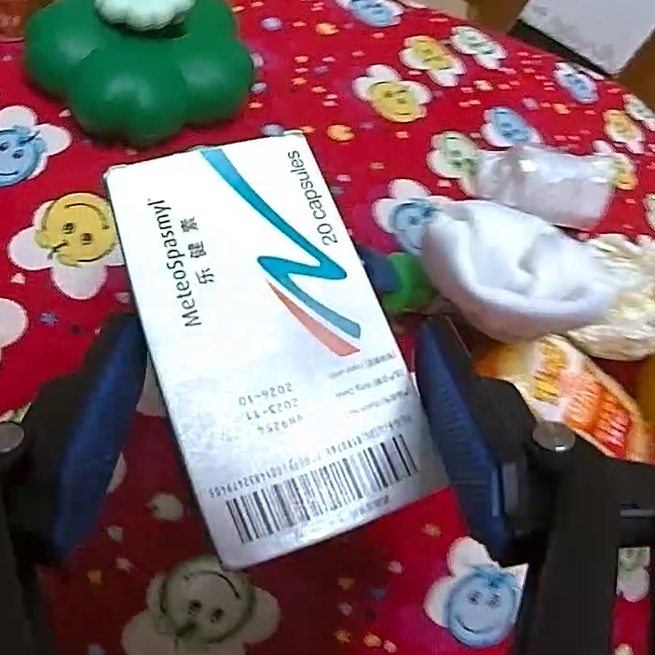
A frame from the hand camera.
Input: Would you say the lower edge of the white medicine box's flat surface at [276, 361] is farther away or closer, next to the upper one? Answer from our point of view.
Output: closer
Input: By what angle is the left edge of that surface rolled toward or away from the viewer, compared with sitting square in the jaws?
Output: 10° toward
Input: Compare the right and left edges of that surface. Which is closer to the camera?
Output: left
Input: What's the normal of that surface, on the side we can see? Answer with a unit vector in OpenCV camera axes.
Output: [0.25, -0.29, -0.92]
